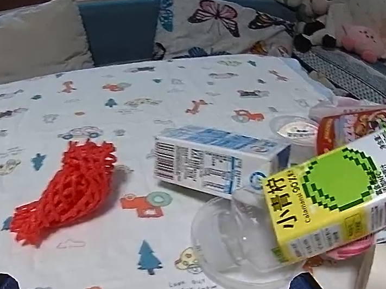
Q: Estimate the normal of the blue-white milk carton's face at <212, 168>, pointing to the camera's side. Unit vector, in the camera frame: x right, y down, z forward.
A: x=-0.47, y=0.25, z=-0.85
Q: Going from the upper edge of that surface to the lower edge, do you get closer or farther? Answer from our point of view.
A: farther
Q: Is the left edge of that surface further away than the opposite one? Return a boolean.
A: true
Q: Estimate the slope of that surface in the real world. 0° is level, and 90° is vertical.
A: 78°
